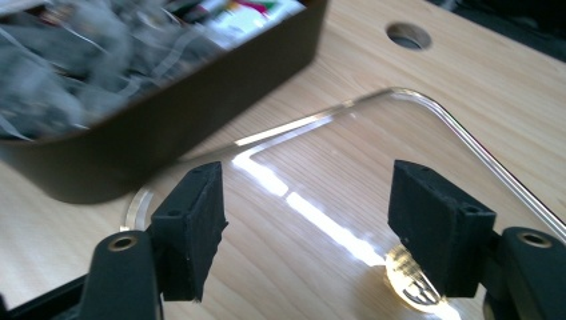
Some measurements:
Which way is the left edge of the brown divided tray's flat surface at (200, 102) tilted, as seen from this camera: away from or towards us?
Towards us
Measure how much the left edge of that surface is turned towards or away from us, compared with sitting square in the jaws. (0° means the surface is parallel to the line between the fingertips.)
Towards us by 49°
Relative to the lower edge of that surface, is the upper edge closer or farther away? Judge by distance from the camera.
Closer
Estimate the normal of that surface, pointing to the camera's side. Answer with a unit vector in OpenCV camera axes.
x=0.75, y=0.59, z=-0.30
